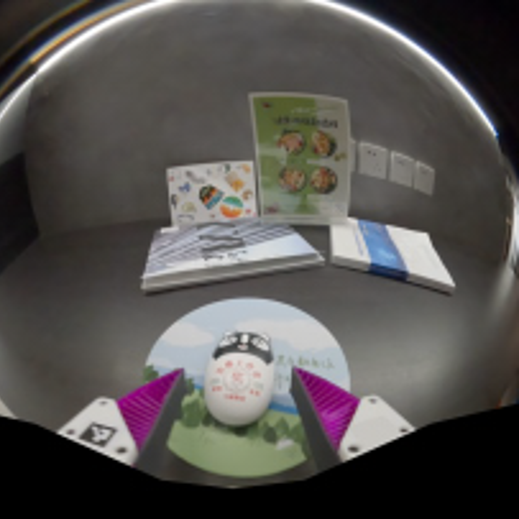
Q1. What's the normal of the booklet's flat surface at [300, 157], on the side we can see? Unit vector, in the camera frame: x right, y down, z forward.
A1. (-0.03, 0.50, -0.87)

